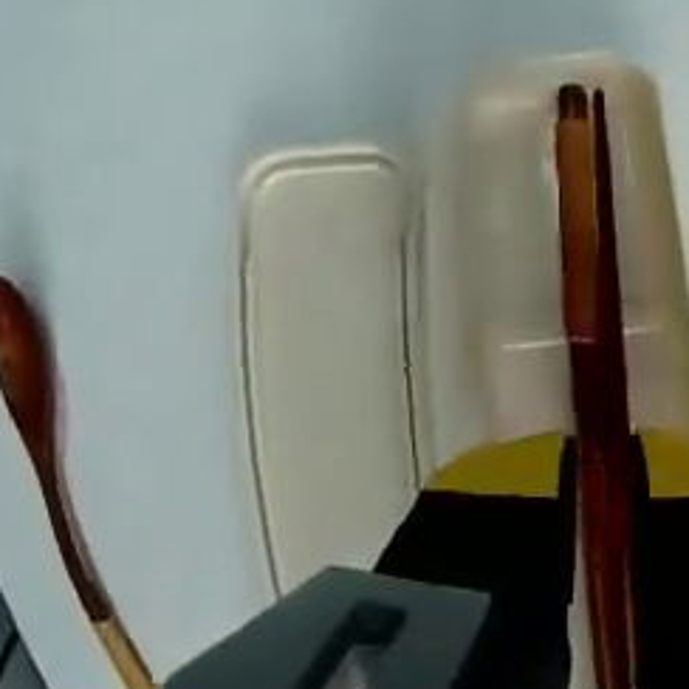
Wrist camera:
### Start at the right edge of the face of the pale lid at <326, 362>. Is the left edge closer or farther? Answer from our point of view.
Farther.

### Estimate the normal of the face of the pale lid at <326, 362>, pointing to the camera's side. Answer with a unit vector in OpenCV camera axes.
[-0.41, 0.06, -0.91]

